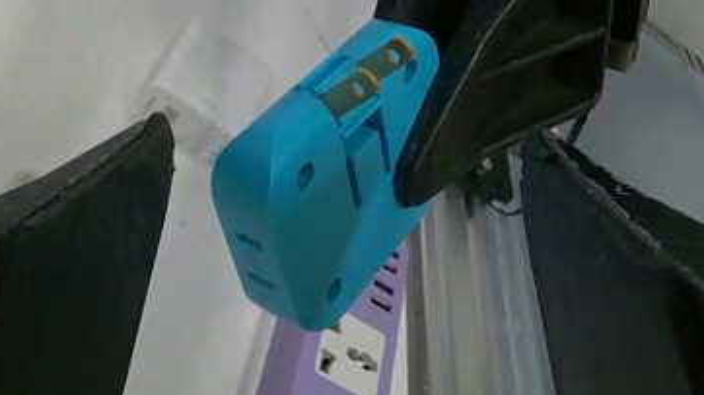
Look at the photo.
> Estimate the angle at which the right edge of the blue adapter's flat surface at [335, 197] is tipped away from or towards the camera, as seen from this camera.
Away by 55°
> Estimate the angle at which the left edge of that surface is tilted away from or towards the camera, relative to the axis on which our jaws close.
Towards by 55°
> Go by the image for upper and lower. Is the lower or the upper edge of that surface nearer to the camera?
Upper
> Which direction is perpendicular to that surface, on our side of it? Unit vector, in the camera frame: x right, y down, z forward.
x=0.80, y=0.28, z=-0.53
